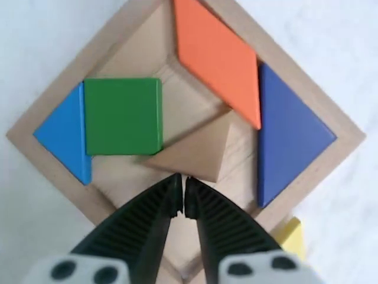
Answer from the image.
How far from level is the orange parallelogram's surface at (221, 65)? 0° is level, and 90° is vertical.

2 deg

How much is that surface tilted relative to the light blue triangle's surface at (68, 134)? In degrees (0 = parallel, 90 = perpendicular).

2 deg

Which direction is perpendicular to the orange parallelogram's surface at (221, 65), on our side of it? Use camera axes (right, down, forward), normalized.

x=-0.03, y=0.07, z=-1.00

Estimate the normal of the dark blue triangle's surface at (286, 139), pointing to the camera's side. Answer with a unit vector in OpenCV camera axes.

x=-0.01, y=0.06, z=-1.00

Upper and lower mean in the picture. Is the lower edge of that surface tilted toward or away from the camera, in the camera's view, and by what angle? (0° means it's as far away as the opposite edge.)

3 deg away

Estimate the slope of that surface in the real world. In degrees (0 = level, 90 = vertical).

3 deg

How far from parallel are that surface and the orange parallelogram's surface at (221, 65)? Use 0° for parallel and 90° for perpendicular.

1 deg

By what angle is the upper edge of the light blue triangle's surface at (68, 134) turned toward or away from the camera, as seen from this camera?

4 deg toward

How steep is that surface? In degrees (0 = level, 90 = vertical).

0 deg

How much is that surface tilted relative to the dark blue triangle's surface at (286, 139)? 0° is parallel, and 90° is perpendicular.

3 deg

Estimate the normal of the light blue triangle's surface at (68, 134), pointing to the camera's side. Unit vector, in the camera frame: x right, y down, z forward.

x=-0.06, y=0.09, z=-0.99

